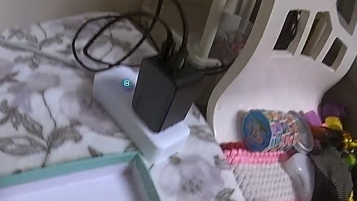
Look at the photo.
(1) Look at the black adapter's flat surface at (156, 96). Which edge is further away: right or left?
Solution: Left
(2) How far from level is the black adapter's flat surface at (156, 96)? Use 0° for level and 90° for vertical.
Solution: 89°
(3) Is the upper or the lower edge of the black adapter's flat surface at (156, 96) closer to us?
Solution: Upper
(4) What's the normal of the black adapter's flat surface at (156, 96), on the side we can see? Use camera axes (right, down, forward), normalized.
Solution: x=-0.66, y=0.32, z=-0.68
